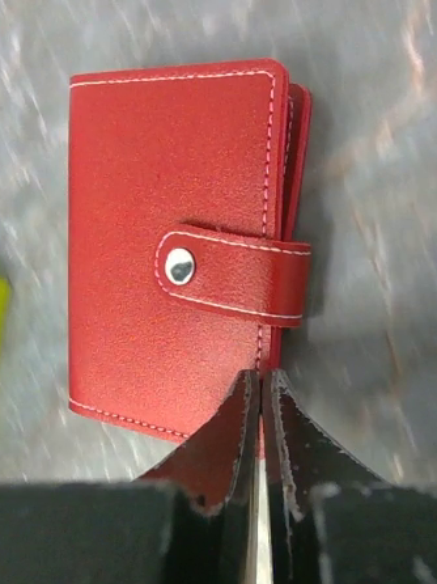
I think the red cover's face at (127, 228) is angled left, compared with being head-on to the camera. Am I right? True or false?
true
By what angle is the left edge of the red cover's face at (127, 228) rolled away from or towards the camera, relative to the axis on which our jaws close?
away by 30 degrees
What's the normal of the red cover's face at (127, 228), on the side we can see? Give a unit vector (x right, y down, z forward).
(-0.58, 0.09, -0.81)
